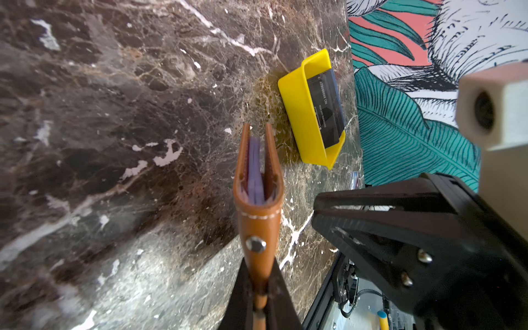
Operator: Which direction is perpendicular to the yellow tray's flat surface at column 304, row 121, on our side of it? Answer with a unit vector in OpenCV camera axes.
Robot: (-0.68, 0.54, -0.50)
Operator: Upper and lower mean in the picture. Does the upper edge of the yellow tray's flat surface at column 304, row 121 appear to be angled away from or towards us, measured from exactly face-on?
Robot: towards us
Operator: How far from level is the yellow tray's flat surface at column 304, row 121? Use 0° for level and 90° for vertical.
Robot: 78°
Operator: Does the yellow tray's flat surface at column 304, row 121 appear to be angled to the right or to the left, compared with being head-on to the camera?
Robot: to the left
